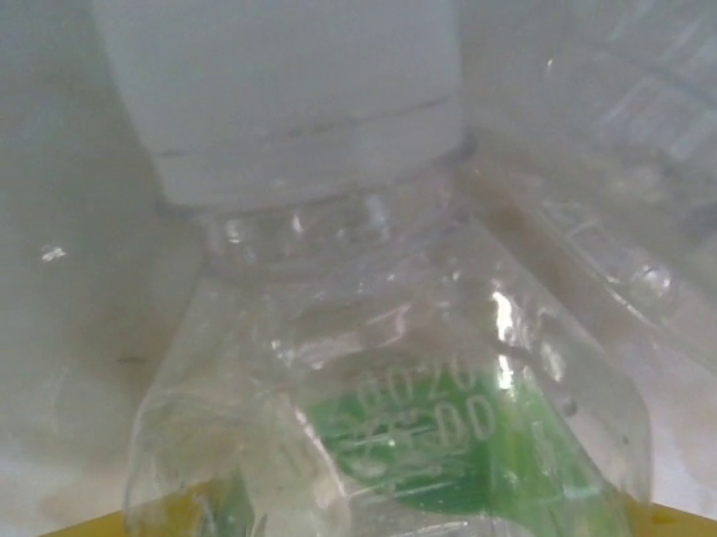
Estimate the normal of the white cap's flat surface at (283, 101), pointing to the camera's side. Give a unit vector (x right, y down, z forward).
[0.08, 0.29, -0.95]
